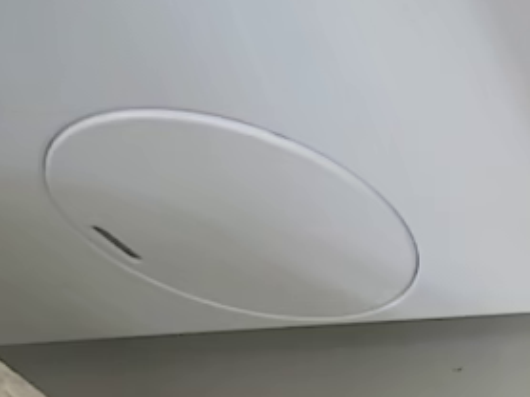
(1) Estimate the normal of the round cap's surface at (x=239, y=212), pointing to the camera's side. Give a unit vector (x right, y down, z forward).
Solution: [-0.25, 0.81, -0.53]
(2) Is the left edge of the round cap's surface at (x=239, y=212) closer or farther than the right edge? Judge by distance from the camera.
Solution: farther
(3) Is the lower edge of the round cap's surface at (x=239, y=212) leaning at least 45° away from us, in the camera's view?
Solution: yes
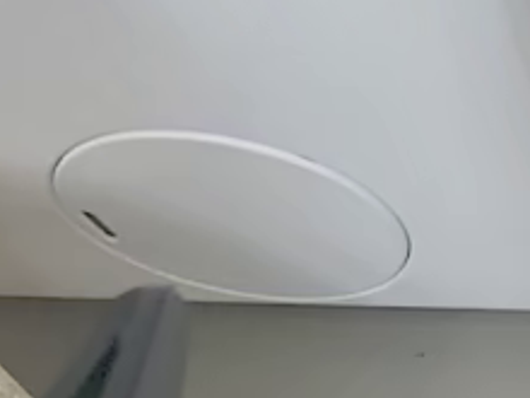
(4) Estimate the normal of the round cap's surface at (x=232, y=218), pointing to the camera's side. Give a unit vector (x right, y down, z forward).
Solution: [-0.20, 0.88, -0.42]
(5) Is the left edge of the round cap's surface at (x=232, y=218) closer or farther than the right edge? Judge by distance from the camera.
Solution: farther
